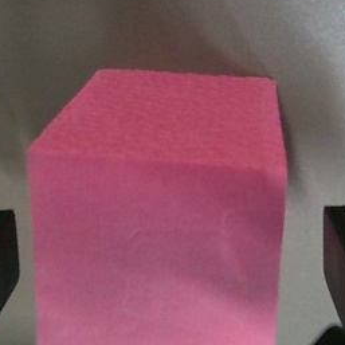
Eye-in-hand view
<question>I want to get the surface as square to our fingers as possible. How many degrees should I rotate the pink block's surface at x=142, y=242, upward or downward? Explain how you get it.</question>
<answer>Normal (right, down, forward): [-0.12, 0.44, -0.89]
Fingers: [0.05, -0.38, 0.92]
Result: Turn it 3 degrees up.</answer>
